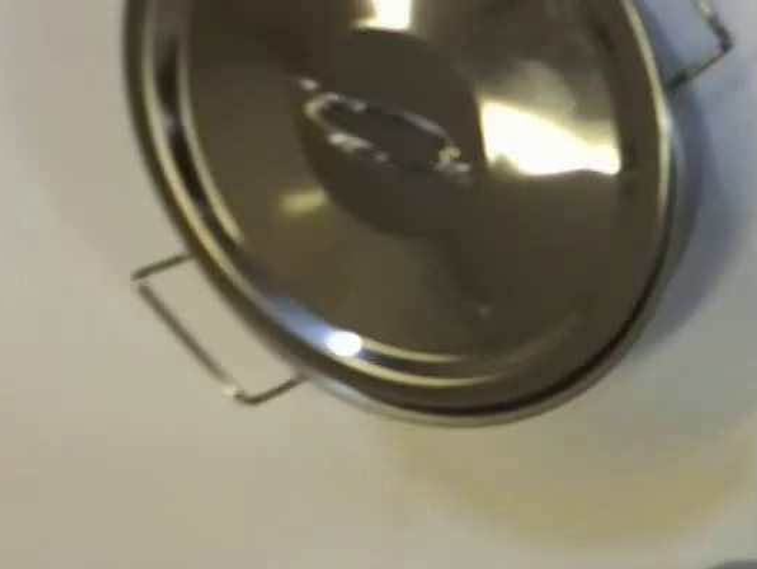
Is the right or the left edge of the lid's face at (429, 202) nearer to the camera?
The right edge.
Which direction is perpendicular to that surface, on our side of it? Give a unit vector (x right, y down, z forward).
x=-0.47, y=0.11, z=-0.87
